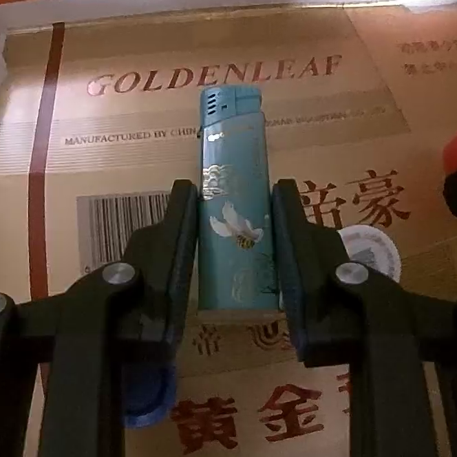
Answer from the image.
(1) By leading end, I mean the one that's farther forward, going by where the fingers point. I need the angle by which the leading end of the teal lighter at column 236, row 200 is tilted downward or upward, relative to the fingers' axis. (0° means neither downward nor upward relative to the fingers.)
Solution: up by 31°
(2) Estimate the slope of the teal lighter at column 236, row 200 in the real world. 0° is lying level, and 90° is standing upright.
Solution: 4°
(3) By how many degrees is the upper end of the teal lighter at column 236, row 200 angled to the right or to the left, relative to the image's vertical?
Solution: left by 1°
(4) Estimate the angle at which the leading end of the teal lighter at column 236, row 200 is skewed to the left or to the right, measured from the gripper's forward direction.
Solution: 0°
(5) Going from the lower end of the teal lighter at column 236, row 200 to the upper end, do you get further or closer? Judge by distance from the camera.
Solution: further
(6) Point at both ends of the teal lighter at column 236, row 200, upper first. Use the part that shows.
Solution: column 235, row 84 and column 237, row 316
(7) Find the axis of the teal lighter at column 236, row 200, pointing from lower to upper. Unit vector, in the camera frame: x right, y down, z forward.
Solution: (0.00, -0.92, 0.40)
